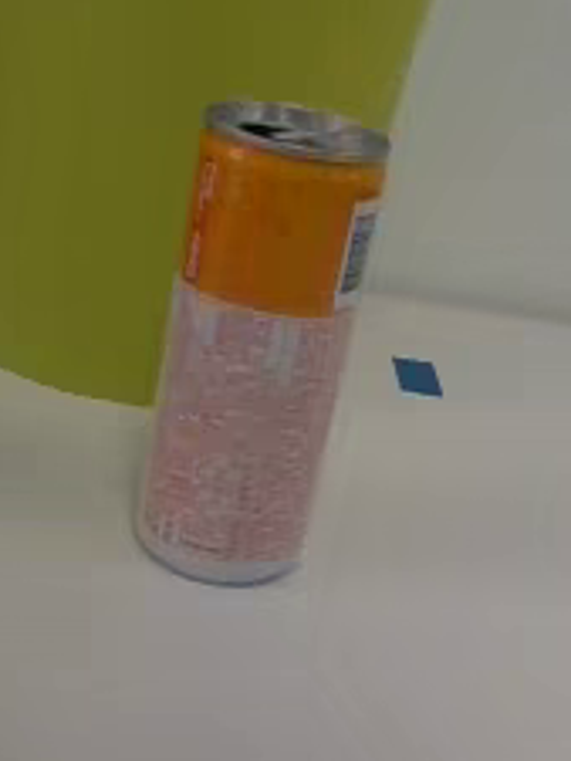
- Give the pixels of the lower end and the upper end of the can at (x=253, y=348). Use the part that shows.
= (x=215, y=585) and (x=293, y=105)
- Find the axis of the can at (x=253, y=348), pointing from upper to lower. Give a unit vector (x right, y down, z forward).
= (-0.16, 0.90, 0.40)
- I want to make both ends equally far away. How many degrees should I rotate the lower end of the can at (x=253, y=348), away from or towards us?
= turn it 23 degrees towards us
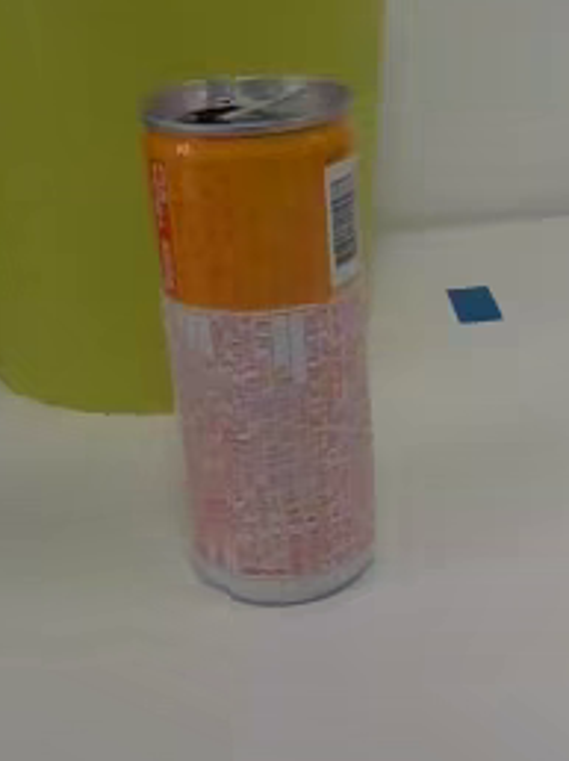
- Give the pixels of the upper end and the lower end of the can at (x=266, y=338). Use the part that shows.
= (x=246, y=76) and (x=287, y=603)
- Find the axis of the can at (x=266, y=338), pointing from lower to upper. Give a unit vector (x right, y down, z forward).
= (-0.07, -0.89, -0.46)
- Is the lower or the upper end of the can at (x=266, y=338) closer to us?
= upper
